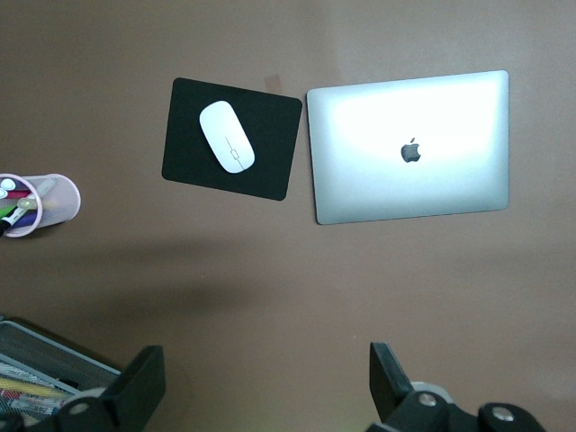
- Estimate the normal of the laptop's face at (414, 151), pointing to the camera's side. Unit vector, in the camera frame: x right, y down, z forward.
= x=-0.05, y=0.15, z=-0.99
